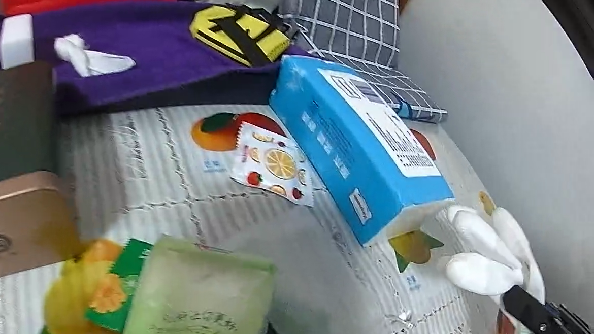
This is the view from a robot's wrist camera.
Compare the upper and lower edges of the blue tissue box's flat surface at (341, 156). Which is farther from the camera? lower
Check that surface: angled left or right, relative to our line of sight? left
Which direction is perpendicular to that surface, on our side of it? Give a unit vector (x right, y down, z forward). x=-0.80, y=0.14, z=-0.58
